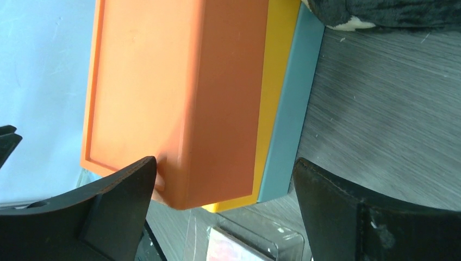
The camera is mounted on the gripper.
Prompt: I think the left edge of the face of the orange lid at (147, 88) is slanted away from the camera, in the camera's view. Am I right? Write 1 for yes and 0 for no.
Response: 1

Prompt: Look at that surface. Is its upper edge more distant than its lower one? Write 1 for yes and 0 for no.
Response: 1

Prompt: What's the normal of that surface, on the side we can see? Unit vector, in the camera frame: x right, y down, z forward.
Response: x=-0.60, y=-0.07, z=-0.80

